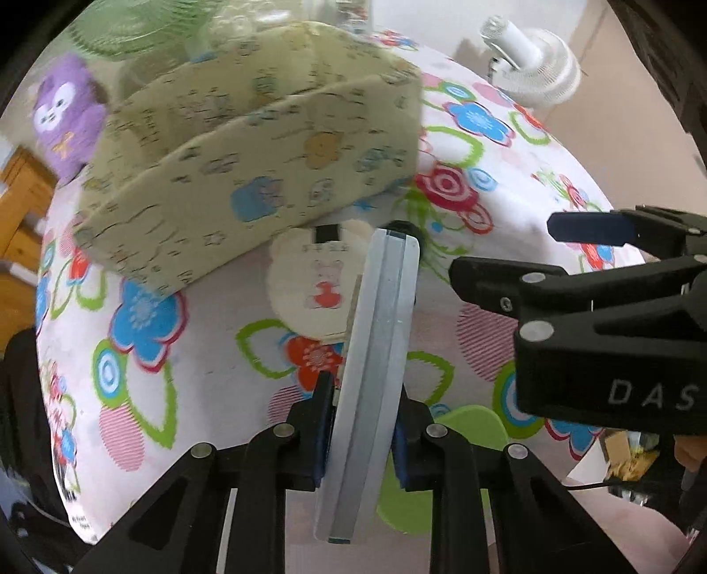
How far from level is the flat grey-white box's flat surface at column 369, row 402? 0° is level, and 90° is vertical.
1°
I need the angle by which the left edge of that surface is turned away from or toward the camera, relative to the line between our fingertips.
Toward by 2°
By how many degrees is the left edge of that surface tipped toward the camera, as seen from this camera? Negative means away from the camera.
5
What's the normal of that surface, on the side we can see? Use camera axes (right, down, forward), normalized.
x=0.03, y=-0.33, z=-0.95
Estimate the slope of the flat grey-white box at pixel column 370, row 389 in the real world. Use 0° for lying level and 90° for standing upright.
0°
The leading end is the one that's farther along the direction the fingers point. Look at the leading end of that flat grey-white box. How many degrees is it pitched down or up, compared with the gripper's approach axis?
Up by 60°
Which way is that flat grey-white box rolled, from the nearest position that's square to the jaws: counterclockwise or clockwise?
Clockwise
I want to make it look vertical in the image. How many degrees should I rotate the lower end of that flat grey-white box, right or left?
Turn it right by 10°
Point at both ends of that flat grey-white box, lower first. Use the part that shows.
column 339, row 545 and column 394, row 230
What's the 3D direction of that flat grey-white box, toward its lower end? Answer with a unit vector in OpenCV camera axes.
x=-0.17, y=0.93, z=-0.33
